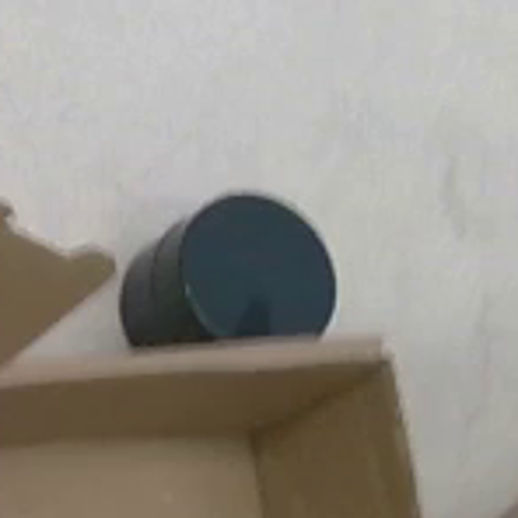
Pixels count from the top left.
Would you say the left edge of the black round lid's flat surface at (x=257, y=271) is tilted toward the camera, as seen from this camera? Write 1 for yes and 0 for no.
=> 1
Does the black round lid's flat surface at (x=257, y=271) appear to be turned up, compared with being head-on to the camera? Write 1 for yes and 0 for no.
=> 1
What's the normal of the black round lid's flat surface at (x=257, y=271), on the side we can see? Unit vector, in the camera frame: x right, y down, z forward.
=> x=0.54, y=-0.36, z=-0.76
